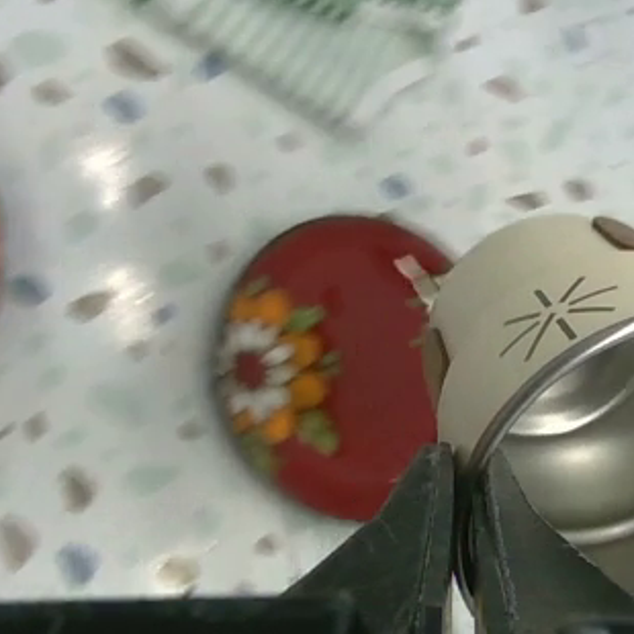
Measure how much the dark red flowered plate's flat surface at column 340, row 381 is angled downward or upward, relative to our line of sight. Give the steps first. Normal (right, down, forward): (0.37, -0.23, -0.90)
Result: Upward by 10°
